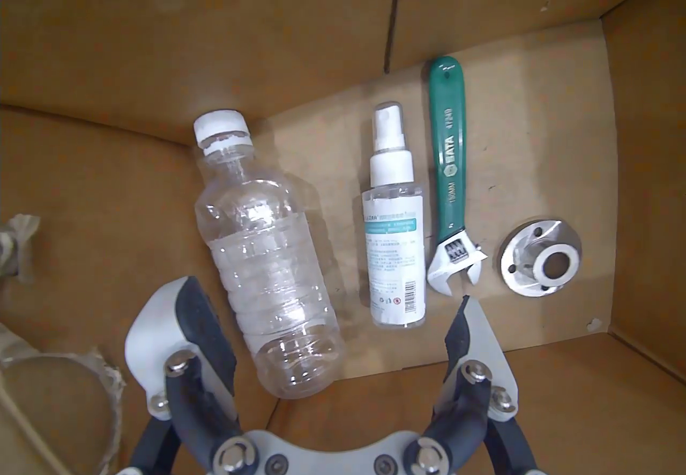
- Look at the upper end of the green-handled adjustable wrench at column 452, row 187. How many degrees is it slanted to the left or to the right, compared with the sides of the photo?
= Left by 3 degrees
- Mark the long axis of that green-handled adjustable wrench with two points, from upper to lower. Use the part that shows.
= column 442, row 57 and column 456, row 295
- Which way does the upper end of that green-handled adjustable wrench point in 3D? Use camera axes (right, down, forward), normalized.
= x=-0.17, y=-0.98, z=-0.13
